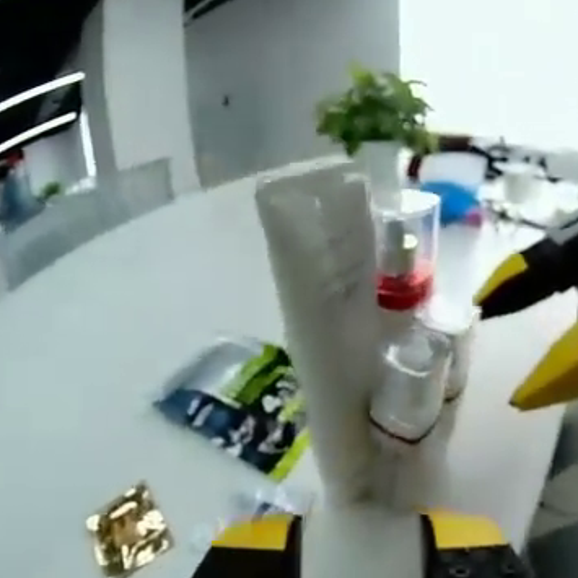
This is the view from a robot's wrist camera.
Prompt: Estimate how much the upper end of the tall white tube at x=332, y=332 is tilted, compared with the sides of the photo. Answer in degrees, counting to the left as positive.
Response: 5

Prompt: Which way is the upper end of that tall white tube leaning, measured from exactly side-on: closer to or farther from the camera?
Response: Closer.

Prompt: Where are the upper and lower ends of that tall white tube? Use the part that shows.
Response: x=319, y=164 and x=347, y=501

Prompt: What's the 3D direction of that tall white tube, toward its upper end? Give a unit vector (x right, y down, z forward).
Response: [-0.13, -0.90, -0.41]

